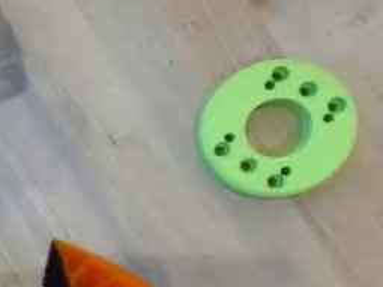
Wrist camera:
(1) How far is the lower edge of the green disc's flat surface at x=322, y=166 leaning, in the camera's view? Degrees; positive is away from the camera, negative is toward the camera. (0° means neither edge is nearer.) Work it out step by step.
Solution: Normal (right, down, forward): x=0.18, y=-0.12, z=-0.98
Result: -5
